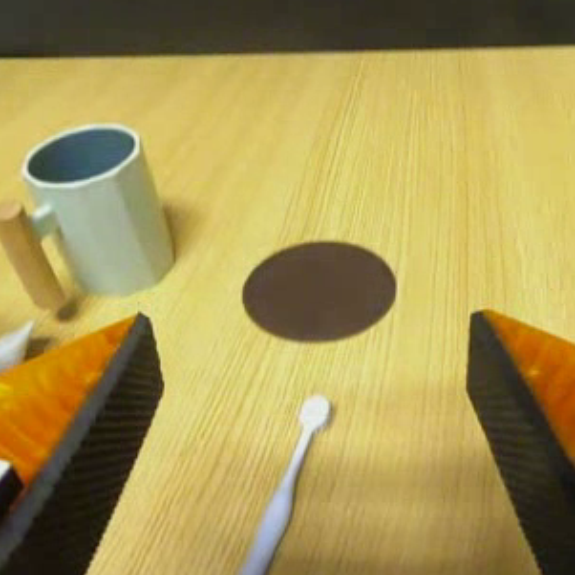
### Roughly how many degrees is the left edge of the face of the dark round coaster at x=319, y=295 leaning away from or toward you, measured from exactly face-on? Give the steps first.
Normal (right, down, forward): x=-0.12, y=-0.67, z=-0.74
Result: Away by 7°.

